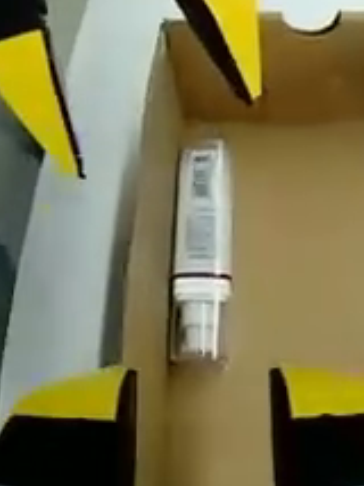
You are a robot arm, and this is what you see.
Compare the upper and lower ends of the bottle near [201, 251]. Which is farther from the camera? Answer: The upper end
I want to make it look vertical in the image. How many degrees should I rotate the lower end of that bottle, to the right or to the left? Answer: Turn it to the right by 2 degrees
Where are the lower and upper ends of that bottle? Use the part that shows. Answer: [197, 361] and [204, 141]
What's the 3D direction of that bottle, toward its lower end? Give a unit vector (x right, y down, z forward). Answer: x=-0.05, y=0.94, z=-0.33
